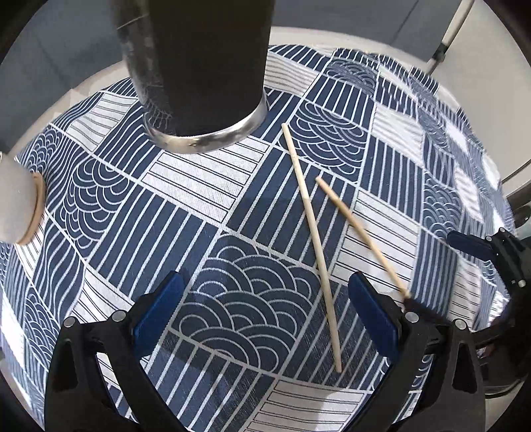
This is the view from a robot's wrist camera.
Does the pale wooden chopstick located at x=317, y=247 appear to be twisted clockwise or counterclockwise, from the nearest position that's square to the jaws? Counterclockwise.
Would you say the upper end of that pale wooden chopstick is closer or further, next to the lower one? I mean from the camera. Further.
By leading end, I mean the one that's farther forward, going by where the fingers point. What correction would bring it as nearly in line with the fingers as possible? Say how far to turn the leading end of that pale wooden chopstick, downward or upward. Turn it 57° downward.
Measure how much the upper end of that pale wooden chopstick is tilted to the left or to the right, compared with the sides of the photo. 13° to the left.
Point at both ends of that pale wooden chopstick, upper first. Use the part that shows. x=283, y=123 and x=339, y=372
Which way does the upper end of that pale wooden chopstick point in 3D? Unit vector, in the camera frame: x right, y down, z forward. x=-0.18, y=-0.94, z=0.30
